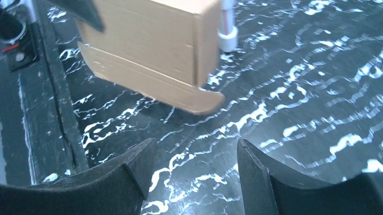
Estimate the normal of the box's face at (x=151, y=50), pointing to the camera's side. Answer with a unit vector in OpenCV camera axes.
[-0.46, 0.61, -0.64]
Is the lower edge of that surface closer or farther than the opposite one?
farther
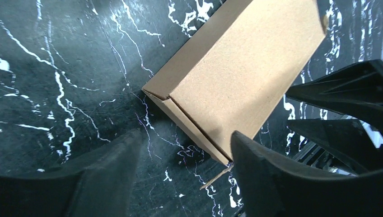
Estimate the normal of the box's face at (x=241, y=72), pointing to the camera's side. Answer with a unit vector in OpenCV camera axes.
[0.52, 0.12, -0.85]
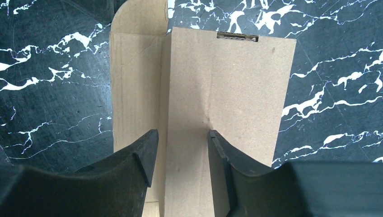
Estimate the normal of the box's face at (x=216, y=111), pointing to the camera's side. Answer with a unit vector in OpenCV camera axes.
[0.12, 0.26, -0.96]
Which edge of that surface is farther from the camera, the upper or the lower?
the lower edge
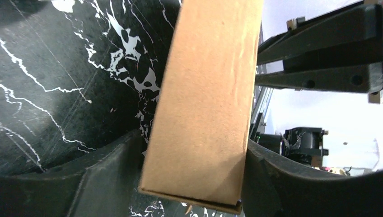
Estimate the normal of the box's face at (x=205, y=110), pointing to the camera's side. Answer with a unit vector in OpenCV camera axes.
[0.10, -0.20, -0.98]
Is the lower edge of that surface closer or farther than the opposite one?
closer
